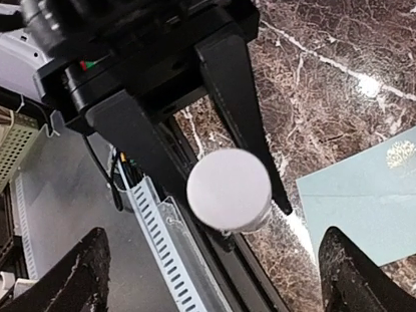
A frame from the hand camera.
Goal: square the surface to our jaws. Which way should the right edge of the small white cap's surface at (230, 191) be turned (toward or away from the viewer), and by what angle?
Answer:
turn it away from the viewer by 14 deg
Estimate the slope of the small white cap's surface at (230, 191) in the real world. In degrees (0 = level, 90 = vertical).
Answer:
22 deg
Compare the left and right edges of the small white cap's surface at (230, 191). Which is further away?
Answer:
left
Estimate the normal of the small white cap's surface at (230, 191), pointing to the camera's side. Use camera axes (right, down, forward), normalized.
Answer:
x=-0.27, y=-0.22, z=-0.94
